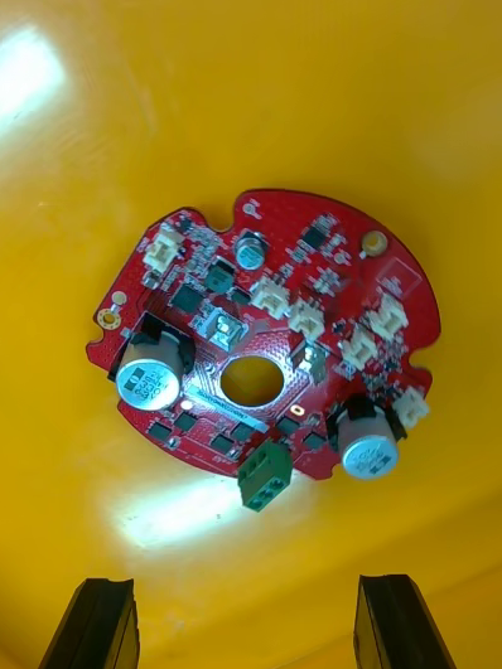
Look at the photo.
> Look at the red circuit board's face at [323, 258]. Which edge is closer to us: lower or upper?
Upper.
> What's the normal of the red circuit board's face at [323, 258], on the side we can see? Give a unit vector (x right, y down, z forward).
[0.03, 0.50, -0.86]
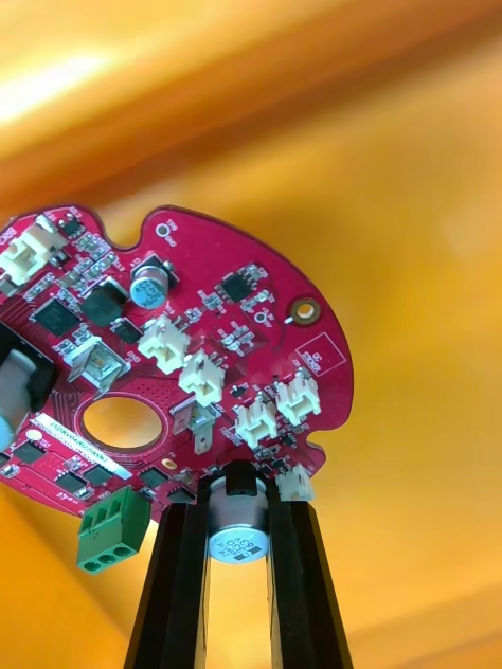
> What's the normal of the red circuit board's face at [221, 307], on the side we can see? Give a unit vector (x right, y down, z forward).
[0.05, 0.48, -0.88]
